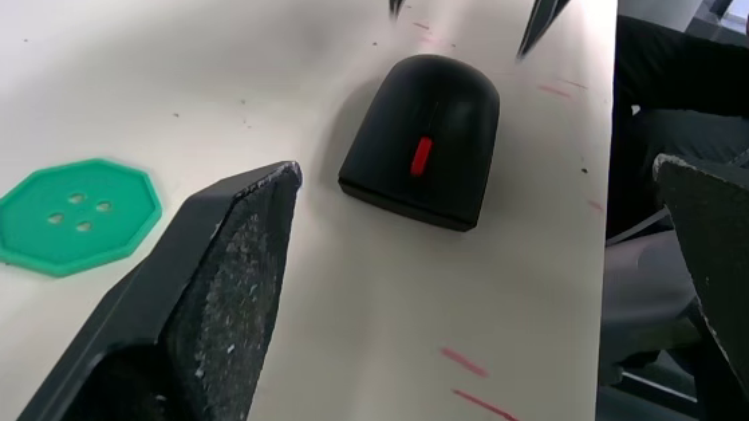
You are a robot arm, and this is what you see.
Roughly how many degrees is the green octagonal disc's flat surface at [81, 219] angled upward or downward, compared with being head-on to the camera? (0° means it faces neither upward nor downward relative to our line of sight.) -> 44 degrees upward.
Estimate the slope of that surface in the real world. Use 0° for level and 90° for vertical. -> 2 degrees.
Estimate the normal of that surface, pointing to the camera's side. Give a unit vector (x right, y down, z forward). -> (0.17, -0.69, -0.71)
